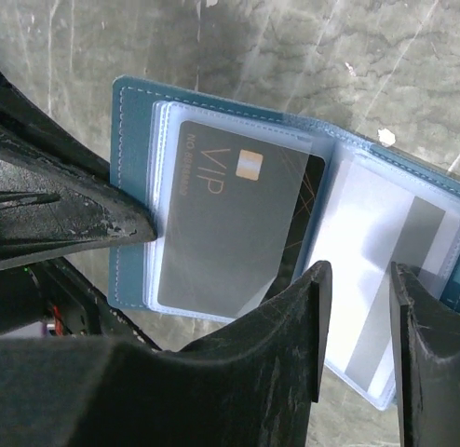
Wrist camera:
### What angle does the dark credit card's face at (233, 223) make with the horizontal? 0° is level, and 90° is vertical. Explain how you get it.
Normal (right, down, forward): (-0.22, 0.42, -0.88)
Up: (-0.78, 0.26, -0.56)
Result: 39 deg

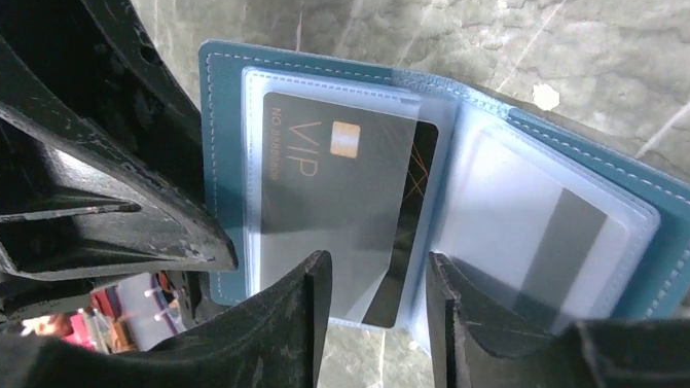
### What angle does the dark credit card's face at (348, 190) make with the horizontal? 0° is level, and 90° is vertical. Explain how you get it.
Normal (right, down, forward): (-0.24, 0.41, -0.88)
Up: (-0.79, 0.25, -0.57)
Result: 38 deg

